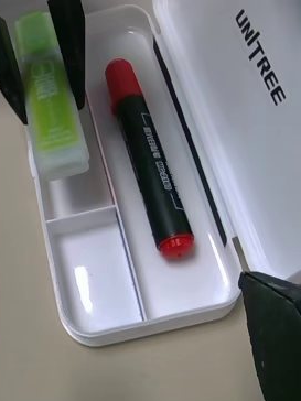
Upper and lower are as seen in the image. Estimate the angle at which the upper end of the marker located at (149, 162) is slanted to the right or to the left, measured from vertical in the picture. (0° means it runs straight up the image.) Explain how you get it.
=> Ends: upper (114, 60); lower (180, 258)
Result: 18 degrees left
